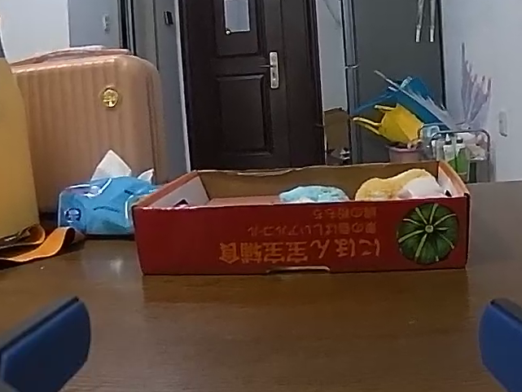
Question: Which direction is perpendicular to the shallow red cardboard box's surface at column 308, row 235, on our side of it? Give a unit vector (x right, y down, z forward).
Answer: [-0.17, 0.26, -0.95]

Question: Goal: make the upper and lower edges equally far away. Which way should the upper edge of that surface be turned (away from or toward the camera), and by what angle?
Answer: Turn it away from the camera by 19°.

